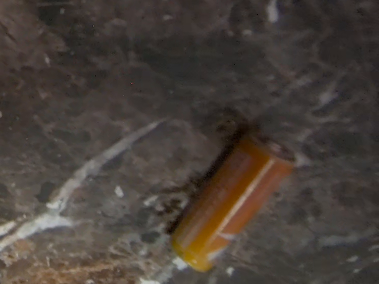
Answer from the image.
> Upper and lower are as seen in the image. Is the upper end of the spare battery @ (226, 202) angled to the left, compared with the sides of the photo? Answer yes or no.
No.
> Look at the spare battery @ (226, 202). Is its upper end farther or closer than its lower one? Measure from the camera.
Closer.
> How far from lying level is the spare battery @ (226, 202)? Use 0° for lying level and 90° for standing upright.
1 degree.
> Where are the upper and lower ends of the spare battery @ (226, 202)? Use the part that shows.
(273, 142) and (182, 261)
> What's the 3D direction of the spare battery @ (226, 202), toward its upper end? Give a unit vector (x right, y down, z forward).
[0.49, -0.78, -0.39]
